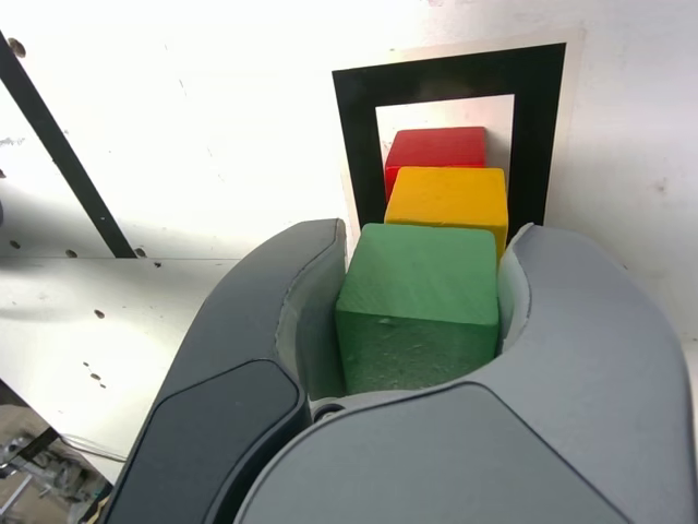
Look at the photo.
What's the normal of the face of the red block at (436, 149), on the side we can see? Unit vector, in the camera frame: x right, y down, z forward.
(-0.14, -0.78, -0.61)
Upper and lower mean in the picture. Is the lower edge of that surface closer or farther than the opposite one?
closer
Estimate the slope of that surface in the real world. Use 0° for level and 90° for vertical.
90 degrees
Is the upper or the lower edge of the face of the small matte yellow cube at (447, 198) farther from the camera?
upper
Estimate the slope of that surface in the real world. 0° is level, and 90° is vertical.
87 degrees
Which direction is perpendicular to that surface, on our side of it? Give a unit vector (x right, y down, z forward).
(-0.11, -0.75, -0.65)
